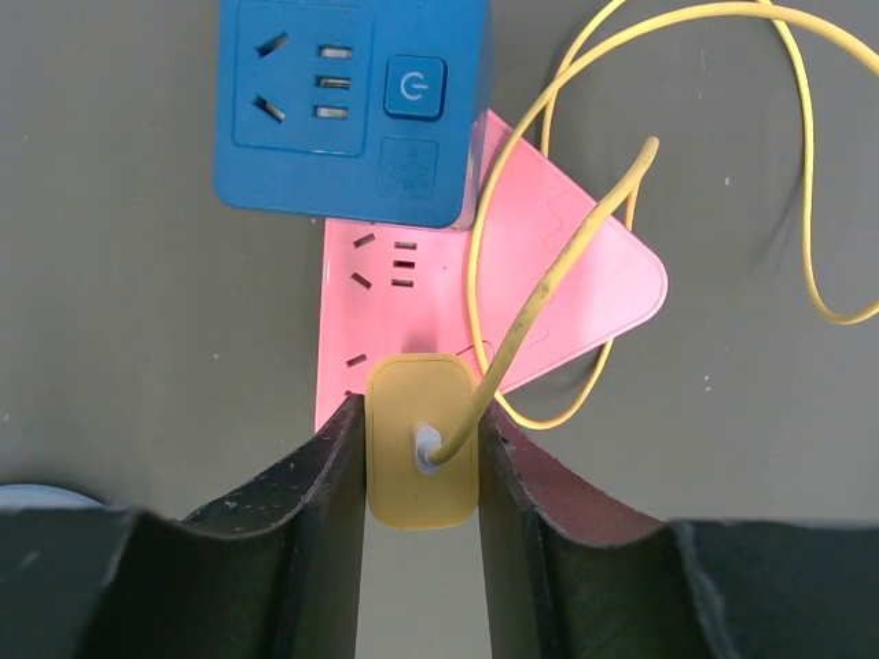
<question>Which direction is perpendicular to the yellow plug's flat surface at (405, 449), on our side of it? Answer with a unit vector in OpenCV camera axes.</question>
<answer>x=0.09, y=-0.01, z=-1.00</answer>
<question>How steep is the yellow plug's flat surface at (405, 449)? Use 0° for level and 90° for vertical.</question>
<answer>11°.</answer>
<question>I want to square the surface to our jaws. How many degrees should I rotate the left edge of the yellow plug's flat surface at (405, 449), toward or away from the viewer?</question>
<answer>Turn it 4° away from the viewer.</answer>
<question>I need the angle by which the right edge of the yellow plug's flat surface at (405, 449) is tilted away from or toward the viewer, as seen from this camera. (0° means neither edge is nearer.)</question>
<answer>2° away.</answer>
